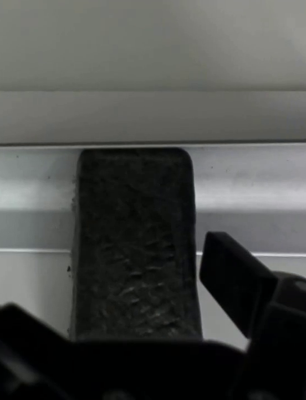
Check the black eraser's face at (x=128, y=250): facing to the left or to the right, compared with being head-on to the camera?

right

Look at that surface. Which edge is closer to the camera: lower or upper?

lower

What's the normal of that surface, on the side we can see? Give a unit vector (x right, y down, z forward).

[0.20, -0.37, -0.91]

